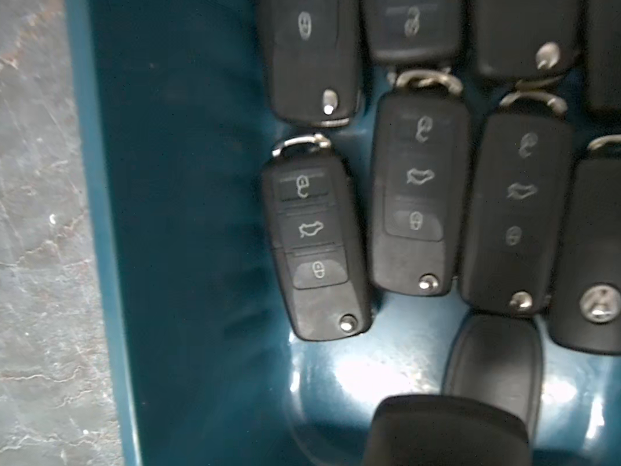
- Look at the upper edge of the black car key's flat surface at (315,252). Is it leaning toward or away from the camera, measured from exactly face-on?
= Toward.
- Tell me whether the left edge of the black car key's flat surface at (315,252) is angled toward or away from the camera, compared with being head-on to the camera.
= Away.
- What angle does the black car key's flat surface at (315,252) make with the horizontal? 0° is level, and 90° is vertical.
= 3°.
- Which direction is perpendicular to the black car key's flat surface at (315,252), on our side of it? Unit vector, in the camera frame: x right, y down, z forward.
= [-0.37, 0.11, -0.92]
